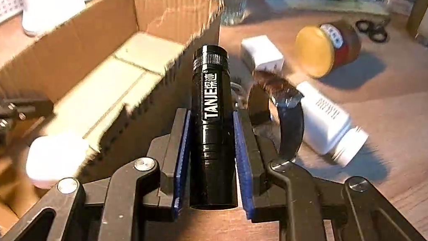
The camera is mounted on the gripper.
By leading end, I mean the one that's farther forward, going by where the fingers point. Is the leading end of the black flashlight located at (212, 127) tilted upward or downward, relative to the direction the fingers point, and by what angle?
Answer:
31 degrees upward
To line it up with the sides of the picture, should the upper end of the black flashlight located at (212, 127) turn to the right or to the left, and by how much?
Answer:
0 degrees
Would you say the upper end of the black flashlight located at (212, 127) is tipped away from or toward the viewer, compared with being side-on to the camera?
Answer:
away from the viewer
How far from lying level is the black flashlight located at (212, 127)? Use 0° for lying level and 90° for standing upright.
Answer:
7 degrees
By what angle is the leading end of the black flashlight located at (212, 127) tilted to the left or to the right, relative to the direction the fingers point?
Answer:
0 degrees
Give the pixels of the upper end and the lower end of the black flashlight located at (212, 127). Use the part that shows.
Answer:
(212, 44) and (213, 210)
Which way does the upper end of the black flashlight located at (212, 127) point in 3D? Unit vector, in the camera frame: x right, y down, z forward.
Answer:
[-0.01, -0.88, 0.47]
